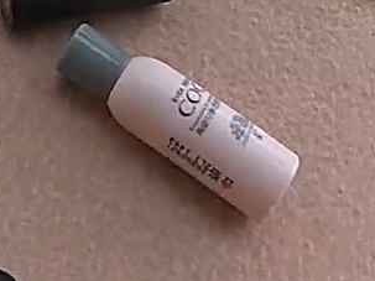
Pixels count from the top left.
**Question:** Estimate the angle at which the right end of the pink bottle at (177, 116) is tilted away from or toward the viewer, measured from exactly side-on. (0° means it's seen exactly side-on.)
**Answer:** toward the viewer by 3 degrees

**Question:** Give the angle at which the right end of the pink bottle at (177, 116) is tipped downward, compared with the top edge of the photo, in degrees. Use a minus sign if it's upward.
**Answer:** 35

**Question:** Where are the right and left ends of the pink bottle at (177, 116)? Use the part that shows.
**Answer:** (284, 192) and (68, 42)

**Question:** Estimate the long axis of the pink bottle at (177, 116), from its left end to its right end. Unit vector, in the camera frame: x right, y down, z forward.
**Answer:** (0.83, 0.56, -0.03)

